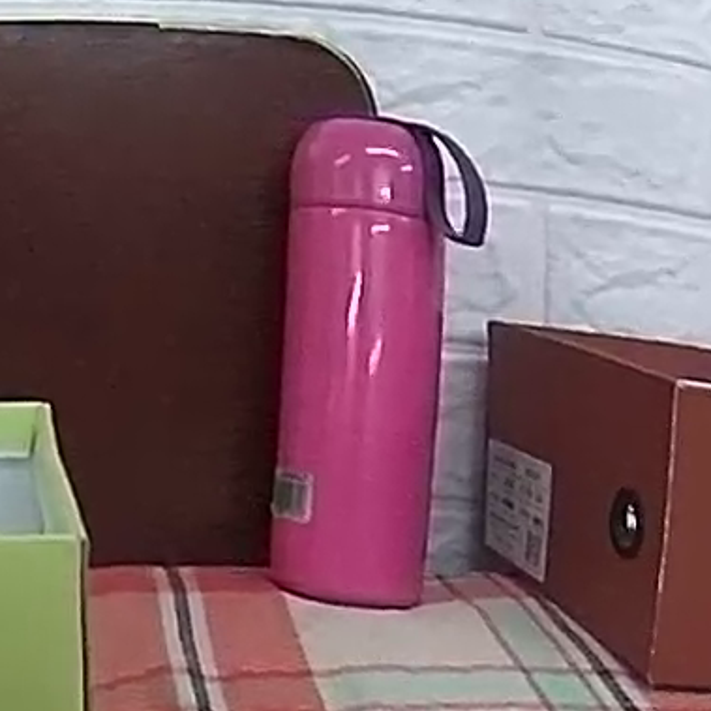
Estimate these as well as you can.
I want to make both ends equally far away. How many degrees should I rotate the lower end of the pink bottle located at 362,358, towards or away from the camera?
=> turn it 5° away from the camera
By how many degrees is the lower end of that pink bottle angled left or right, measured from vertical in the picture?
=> 6° left
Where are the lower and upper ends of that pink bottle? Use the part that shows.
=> 333,601 and 380,117
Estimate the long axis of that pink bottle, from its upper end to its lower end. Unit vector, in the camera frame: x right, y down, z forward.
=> (-0.14, 0.99, -0.08)
